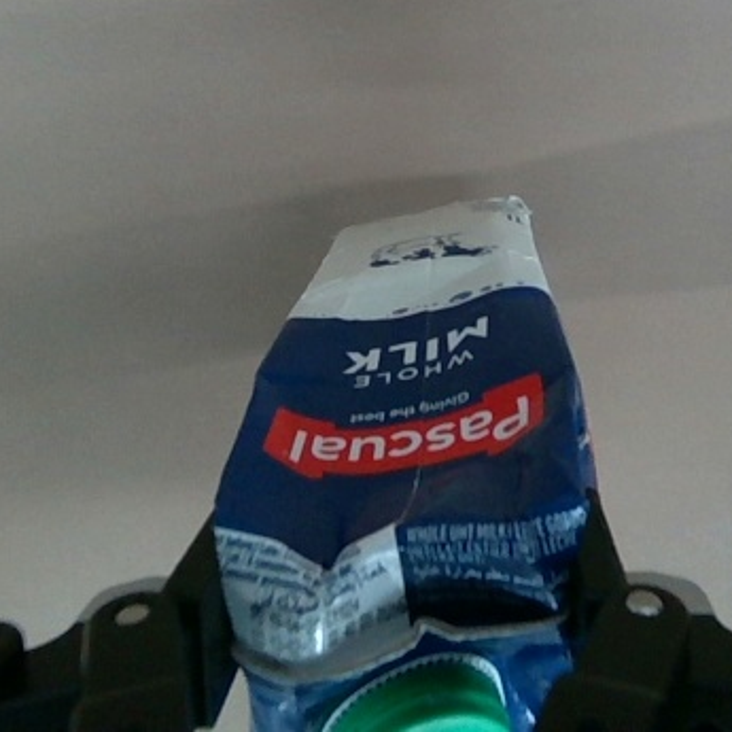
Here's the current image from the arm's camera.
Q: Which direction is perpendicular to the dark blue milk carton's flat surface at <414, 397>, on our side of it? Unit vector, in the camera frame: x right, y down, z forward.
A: [-0.20, -0.89, -0.41]
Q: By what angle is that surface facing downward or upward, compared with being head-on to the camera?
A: 62° up
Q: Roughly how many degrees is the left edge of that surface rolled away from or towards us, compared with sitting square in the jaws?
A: 9° away
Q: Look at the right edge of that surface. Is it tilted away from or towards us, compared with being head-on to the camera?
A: towards
